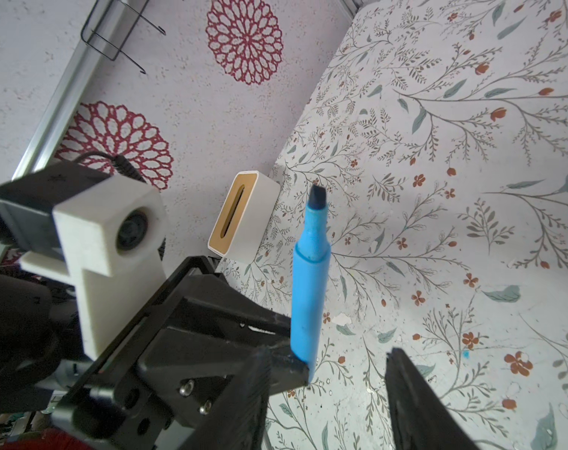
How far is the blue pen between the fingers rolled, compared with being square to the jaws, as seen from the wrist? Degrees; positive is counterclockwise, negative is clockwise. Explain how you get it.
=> Ends: lower (301, 381); upper (318, 185)
Axis, upper to lower (right, down, forward): (-0.01, 0.82, 0.57)
Fingers: (0.15, -0.47, 0.87)
Result: -6
